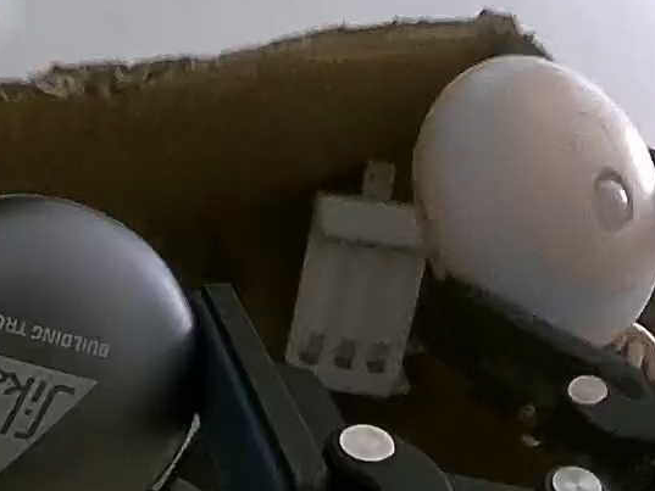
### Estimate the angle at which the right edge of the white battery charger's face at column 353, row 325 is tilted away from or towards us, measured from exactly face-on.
8 degrees away from us

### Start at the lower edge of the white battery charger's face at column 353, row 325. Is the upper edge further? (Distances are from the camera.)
No

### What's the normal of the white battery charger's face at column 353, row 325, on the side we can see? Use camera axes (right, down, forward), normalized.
x=0.10, y=0.14, z=-0.99

